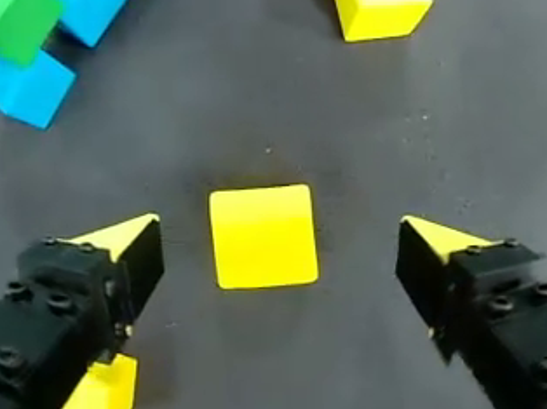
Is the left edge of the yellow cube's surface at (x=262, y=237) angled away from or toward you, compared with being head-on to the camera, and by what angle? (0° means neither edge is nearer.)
Away by 3 degrees
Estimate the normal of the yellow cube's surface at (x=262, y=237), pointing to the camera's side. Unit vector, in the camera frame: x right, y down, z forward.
x=-0.01, y=-0.01, z=-1.00
